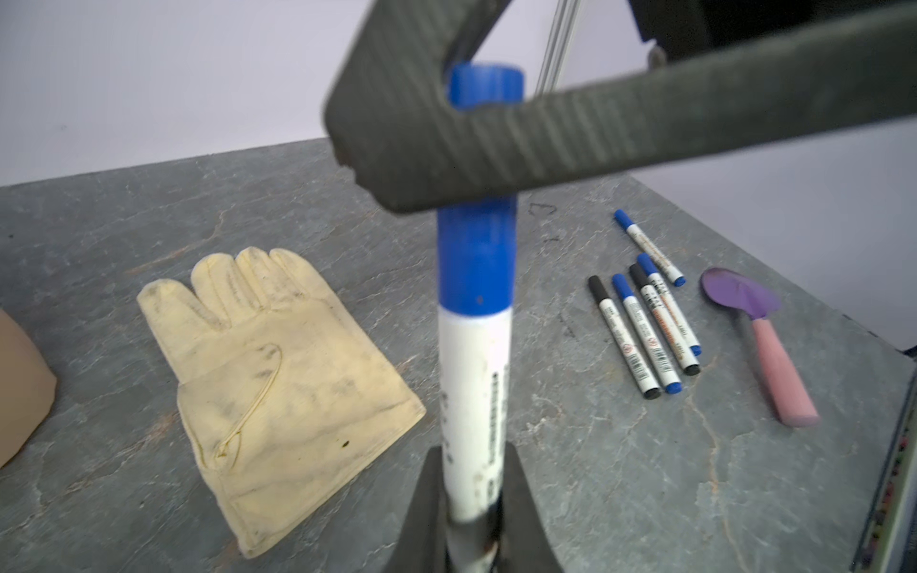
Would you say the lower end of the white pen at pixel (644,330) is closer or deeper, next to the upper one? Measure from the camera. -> closer
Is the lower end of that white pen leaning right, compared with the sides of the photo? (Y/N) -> Y
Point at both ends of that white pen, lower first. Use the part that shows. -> (677,393) and (615,274)
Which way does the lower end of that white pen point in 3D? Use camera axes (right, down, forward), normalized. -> [0.06, 0.73, -0.68]
